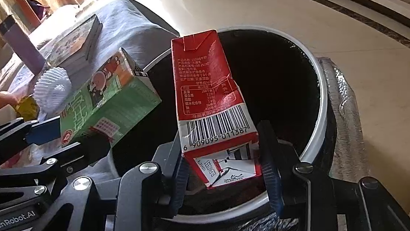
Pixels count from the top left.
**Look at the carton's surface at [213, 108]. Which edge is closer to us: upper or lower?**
lower

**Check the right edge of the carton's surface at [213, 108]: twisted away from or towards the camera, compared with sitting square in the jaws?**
towards

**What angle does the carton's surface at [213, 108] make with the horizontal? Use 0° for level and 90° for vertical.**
12 degrees

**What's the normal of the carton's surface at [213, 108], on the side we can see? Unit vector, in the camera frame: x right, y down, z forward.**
x=-0.20, y=-0.60, z=-0.78

